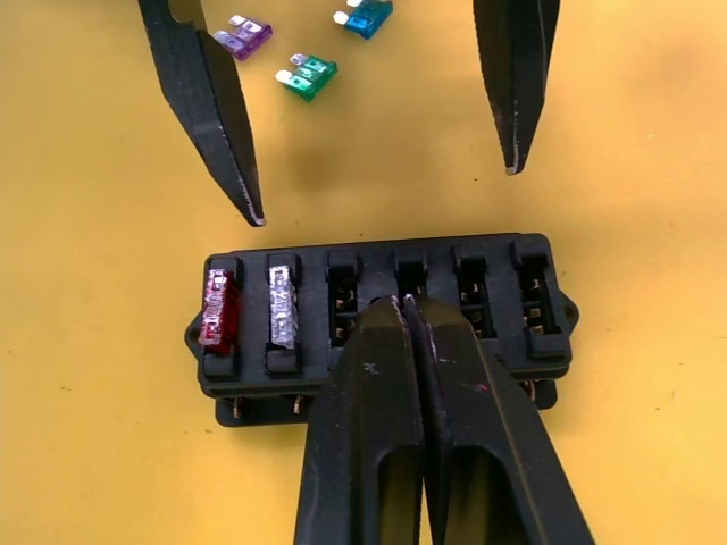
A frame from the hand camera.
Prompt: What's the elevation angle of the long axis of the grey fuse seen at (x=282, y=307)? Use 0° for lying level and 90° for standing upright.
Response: 1 degree

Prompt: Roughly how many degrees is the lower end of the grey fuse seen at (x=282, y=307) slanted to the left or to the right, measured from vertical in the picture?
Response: Right by 3 degrees

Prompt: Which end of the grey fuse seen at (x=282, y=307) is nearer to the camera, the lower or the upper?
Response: Lower

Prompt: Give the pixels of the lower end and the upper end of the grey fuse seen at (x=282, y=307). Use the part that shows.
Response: (x=285, y=349) and (x=280, y=266)

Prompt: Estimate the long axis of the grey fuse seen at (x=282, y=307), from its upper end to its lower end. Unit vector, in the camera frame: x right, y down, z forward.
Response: x=0.12, y=0.91, z=-0.39

